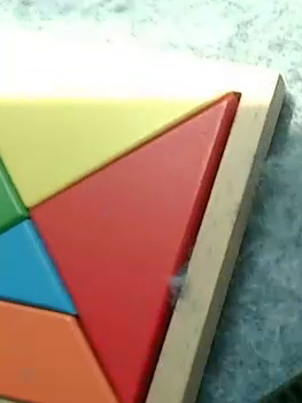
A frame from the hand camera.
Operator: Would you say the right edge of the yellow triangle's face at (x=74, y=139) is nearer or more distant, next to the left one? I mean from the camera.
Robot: nearer
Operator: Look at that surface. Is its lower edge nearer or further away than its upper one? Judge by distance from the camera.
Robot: nearer
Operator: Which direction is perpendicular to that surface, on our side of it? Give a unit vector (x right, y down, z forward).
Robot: x=-0.42, y=-0.41, z=-0.81
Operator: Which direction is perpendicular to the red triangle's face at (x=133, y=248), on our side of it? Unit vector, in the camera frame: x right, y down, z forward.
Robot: x=-0.42, y=-0.36, z=-0.83
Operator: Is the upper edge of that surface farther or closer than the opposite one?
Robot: farther
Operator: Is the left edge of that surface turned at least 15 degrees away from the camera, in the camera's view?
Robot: yep
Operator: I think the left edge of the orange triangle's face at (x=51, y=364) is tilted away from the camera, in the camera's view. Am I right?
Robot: yep
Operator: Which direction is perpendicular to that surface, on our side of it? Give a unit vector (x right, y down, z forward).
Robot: x=-0.46, y=-0.32, z=-0.83
